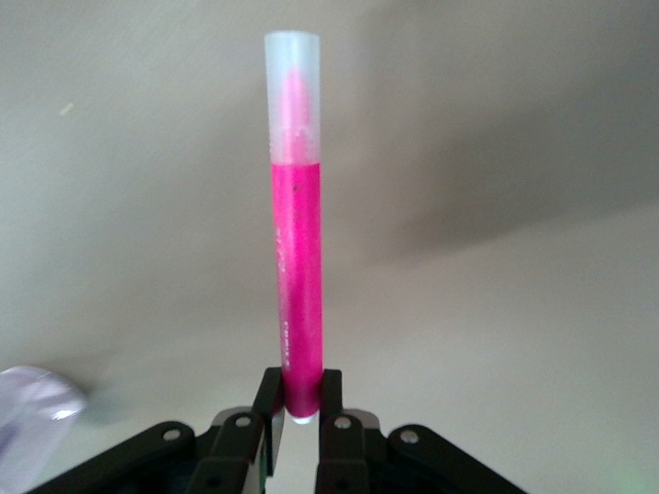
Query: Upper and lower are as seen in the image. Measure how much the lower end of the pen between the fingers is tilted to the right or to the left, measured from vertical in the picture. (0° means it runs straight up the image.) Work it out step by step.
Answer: Ends: lower (302, 423); upper (294, 31)
Result: to the right by 1°
